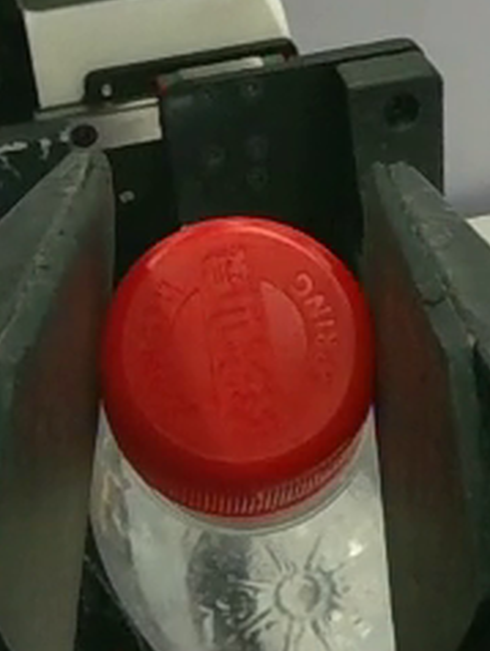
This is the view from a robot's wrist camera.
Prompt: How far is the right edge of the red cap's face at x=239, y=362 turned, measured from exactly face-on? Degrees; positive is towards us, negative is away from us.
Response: 0

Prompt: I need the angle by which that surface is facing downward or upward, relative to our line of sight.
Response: 7 degrees upward

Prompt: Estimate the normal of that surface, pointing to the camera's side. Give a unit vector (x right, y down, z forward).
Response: (0.00, -0.15, -0.99)

